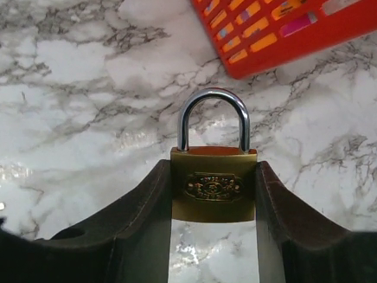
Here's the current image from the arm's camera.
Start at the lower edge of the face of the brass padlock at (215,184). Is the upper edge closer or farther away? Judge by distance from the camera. Closer
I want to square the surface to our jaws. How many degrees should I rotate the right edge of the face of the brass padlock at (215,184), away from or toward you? Turn it toward me by 2 degrees
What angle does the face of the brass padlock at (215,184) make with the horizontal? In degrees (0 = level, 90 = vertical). 38 degrees
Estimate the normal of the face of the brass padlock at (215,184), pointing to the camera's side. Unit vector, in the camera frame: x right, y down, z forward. [-0.09, 0.32, -0.94]
